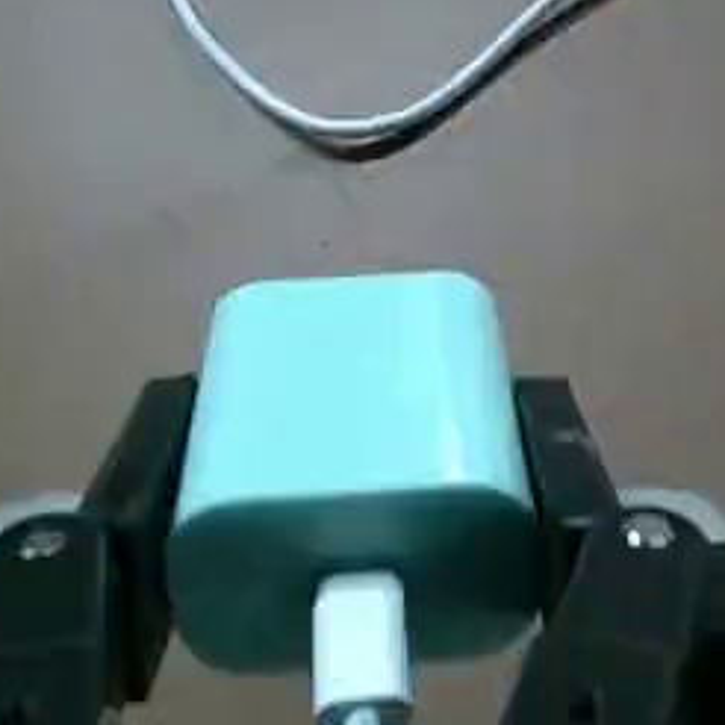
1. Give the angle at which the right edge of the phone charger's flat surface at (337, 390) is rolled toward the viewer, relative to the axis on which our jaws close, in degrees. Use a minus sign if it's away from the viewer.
2
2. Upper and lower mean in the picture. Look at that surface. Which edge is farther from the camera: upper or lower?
upper
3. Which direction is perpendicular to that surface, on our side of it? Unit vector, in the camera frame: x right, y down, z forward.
(-0.08, -0.76, -0.64)
